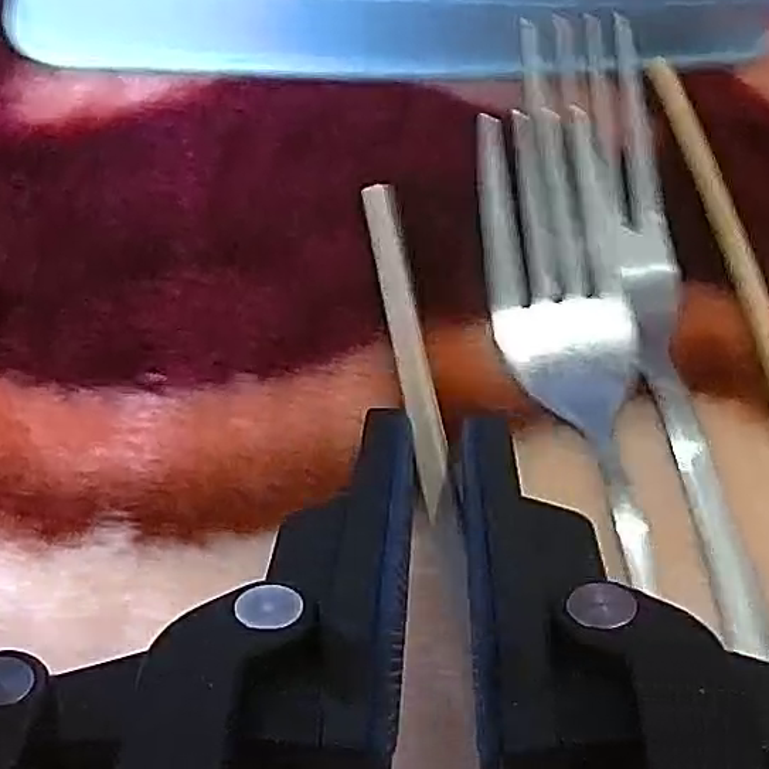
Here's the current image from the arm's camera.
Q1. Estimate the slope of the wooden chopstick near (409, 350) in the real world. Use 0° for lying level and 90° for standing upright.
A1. 1°

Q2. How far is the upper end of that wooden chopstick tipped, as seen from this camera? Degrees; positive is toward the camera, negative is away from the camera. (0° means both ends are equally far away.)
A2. -26

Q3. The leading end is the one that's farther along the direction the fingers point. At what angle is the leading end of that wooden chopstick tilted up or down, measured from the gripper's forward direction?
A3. up by 40°

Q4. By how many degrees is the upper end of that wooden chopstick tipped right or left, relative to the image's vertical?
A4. left by 12°

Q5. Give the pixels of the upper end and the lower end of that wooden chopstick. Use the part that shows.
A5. (375, 185) and (445, 514)

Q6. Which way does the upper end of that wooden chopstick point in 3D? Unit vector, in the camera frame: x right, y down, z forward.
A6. [-0.17, -0.90, 0.40]

